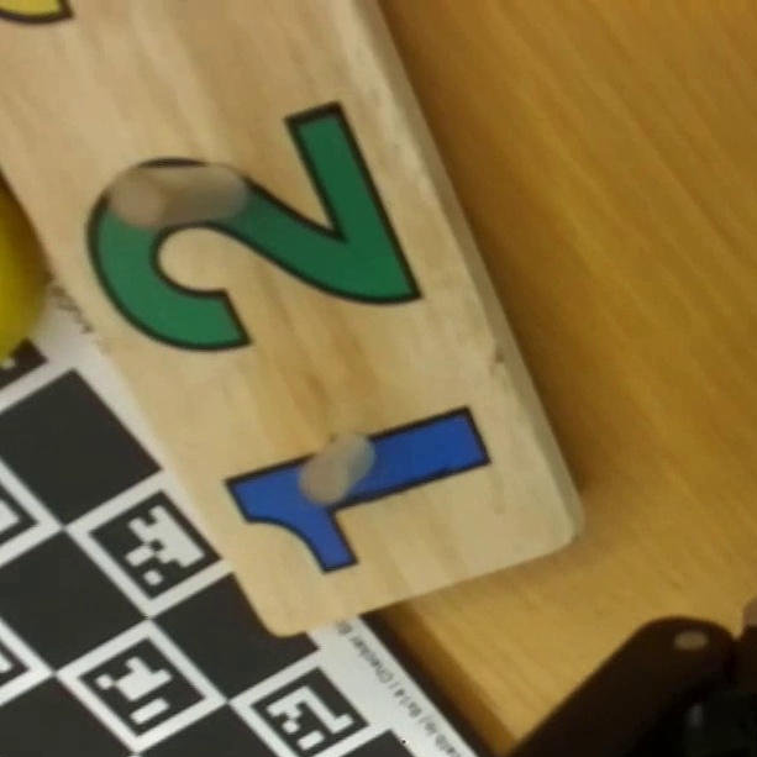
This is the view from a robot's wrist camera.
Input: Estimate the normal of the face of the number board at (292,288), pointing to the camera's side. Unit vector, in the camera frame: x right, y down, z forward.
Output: (-0.30, 0.24, -0.92)
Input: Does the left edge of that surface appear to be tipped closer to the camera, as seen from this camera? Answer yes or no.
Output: no
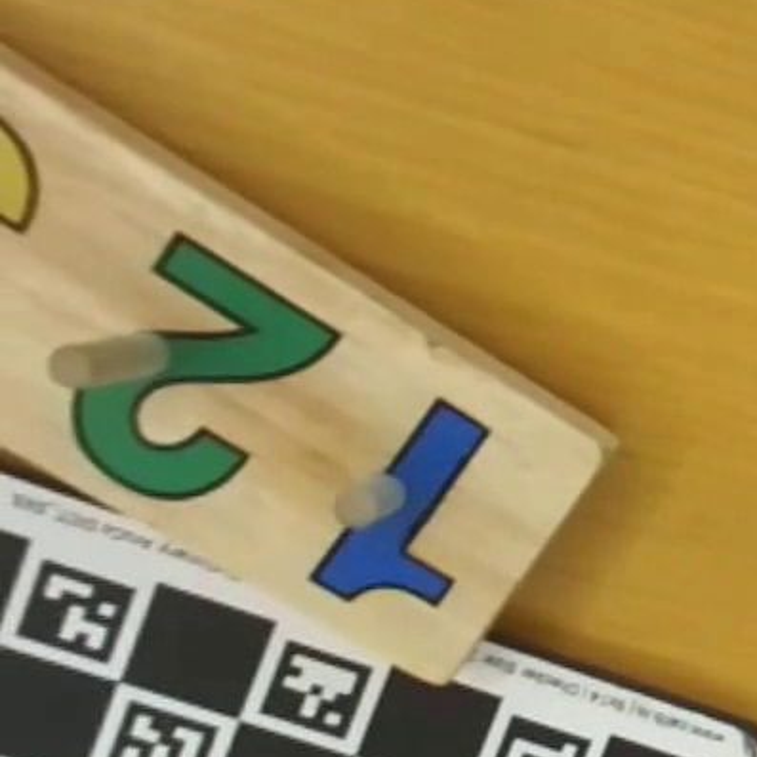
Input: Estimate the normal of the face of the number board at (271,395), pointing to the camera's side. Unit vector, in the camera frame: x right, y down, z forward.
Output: (-0.35, 0.13, -0.93)
